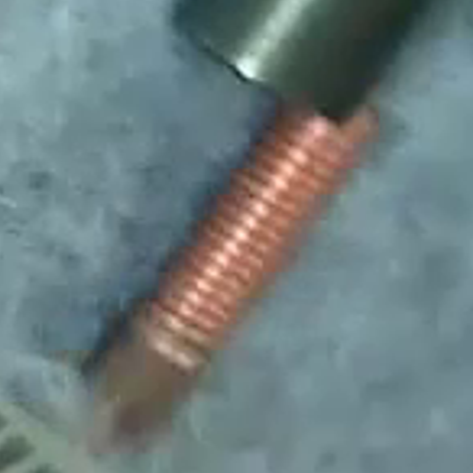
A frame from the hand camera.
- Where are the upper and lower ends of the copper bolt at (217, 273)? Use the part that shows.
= (349, 97) and (93, 441)
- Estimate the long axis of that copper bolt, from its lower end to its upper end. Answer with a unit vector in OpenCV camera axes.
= x=0.56, y=-0.81, z=-0.16
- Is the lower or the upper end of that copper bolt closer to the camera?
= upper
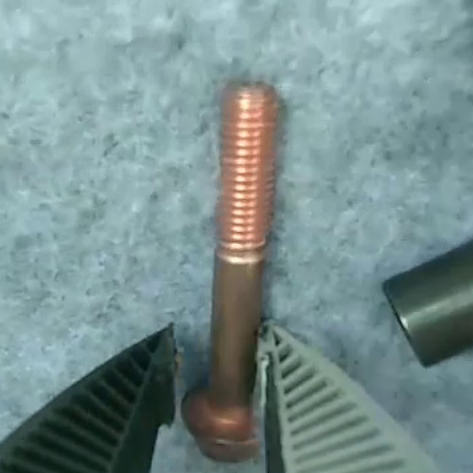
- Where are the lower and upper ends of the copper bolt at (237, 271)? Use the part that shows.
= (220, 460) and (255, 84)
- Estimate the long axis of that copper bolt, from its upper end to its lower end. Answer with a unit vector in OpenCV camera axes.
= x=-0.08, y=0.91, z=0.41
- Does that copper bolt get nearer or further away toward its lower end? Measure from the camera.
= further away
